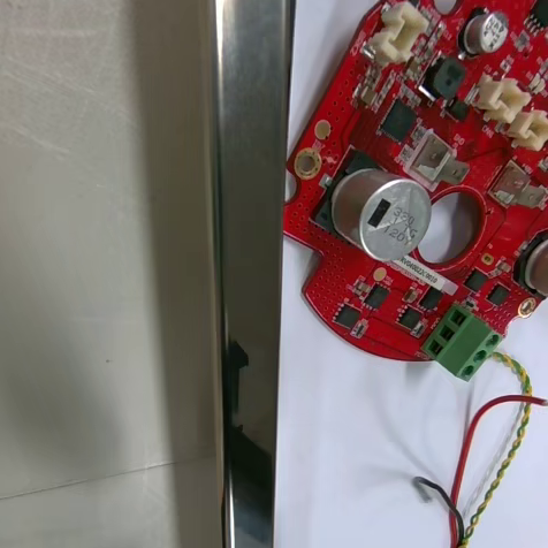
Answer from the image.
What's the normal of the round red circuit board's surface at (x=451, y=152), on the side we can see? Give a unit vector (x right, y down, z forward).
x=0.24, y=0.31, z=-0.92
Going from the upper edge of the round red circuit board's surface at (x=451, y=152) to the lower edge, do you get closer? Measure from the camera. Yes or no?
no
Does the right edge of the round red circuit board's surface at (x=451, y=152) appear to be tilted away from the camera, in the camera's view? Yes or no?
yes
